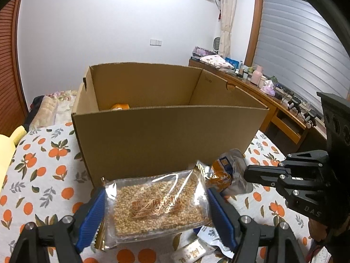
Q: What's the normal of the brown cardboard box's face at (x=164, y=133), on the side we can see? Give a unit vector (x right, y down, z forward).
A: x=0.42, y=0.62, z=-0.66
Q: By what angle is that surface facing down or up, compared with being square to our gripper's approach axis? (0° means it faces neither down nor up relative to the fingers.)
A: down by 33 degrees
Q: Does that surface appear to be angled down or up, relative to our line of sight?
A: down
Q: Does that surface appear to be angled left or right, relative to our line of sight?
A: right
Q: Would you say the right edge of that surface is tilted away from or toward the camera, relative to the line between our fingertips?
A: away from the camera
